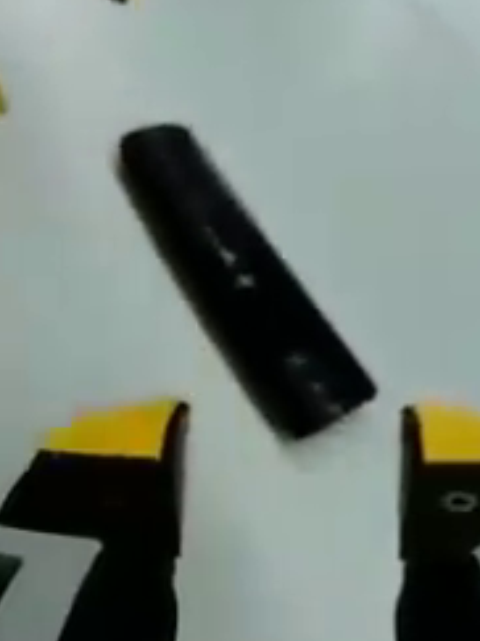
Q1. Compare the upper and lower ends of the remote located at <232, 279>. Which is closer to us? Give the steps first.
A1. Ends: upper <140, 125>; lower <331, 428>
Axis, lower to upper (right, down, forward): [-0.49, -0.81, 0.33]
Result: Lower

